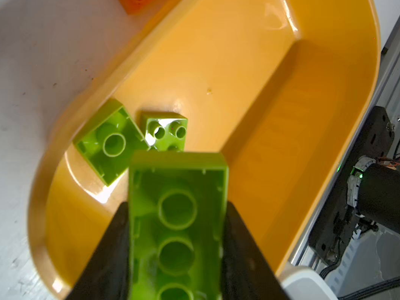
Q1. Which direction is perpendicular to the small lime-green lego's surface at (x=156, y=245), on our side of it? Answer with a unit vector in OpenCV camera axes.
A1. x=0.13, y=0.32, z=-0.94

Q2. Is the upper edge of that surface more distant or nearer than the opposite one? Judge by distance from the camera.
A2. nearer

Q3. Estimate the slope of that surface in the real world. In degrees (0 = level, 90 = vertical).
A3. 28 degrees

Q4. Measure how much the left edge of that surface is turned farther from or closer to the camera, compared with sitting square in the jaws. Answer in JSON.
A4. {"direction": "closer", "degrees": 1}

